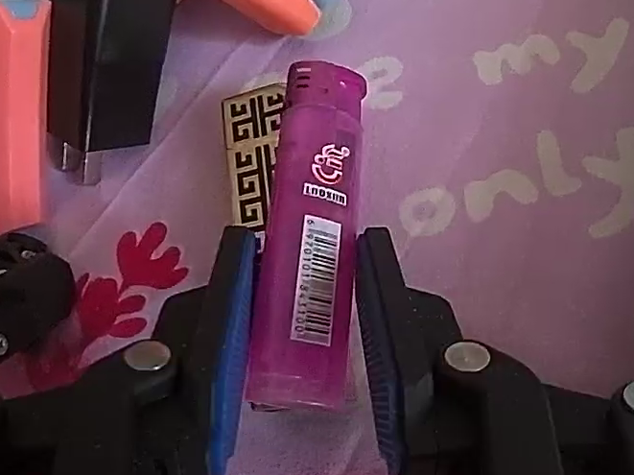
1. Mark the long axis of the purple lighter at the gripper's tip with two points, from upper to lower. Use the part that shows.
(321, 61) and (294, 408)
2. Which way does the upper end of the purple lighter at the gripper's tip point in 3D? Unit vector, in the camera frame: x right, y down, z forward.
[0.06, -0.92, 0.38]
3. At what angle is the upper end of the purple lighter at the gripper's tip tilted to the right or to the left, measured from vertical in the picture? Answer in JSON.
{"direction": "right", "degrees": 4}
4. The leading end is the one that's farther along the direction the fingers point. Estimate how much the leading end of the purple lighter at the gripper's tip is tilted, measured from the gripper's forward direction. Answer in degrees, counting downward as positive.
-39
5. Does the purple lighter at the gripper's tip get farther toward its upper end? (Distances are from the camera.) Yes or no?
yes
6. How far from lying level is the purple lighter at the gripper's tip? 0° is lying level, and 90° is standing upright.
6 deg
